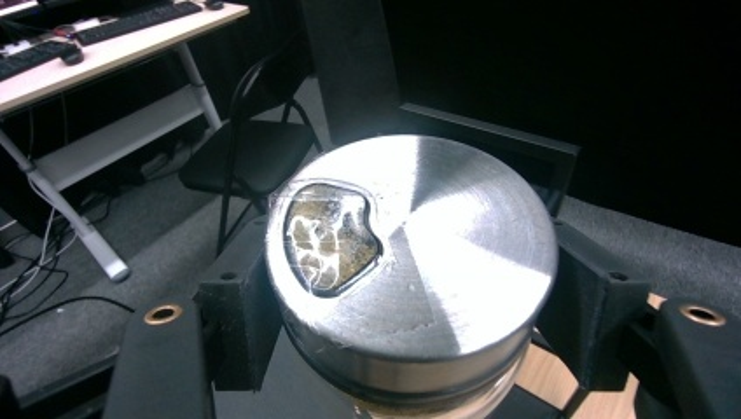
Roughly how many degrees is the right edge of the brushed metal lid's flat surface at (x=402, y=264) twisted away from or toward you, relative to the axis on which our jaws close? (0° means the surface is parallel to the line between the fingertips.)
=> toward by 2°
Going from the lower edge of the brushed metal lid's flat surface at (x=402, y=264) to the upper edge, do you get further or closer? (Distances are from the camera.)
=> further
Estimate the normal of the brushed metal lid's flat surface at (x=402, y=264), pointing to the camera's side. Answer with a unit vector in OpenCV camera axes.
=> (-0.04, -0.62, -0.78)
